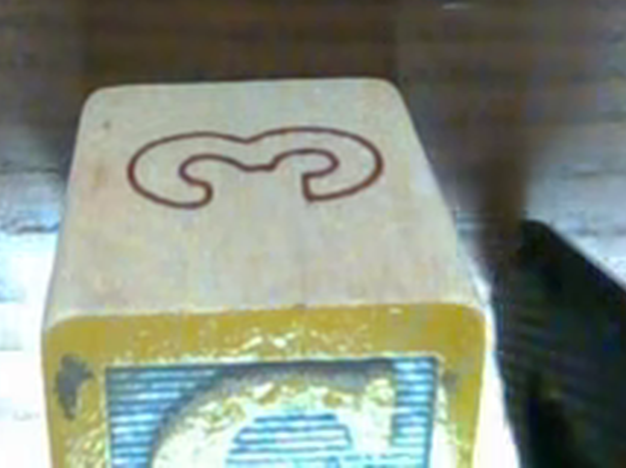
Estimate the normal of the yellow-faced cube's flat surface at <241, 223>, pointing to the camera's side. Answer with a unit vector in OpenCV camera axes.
x=0.03, y=-0.77, z=-0.63
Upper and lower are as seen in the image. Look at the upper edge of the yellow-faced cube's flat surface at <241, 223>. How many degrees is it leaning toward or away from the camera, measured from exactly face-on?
51° away
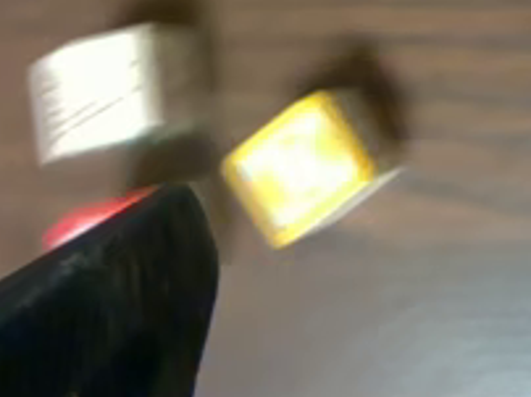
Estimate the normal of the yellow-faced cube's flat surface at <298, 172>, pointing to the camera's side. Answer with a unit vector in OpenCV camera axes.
x=-0.41, y=0.14, z=-0.90
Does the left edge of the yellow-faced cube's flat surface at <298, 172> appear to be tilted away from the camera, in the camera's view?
yes
